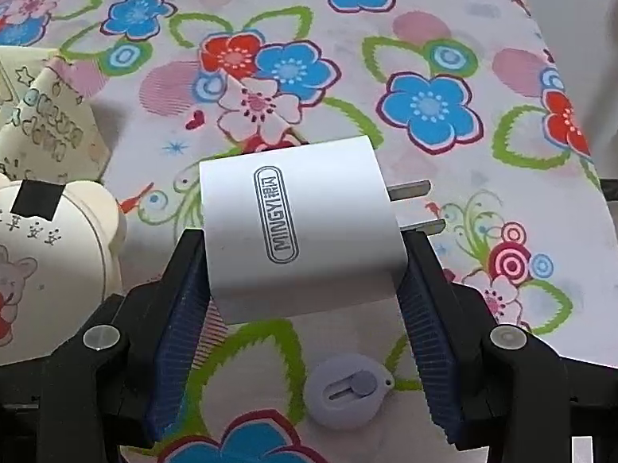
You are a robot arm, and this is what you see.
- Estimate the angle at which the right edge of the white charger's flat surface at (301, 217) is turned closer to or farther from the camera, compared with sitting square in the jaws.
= 3 degrees closer to the camera.
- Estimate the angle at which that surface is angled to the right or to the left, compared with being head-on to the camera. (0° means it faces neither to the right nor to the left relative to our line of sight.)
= 3 degrees to the left.
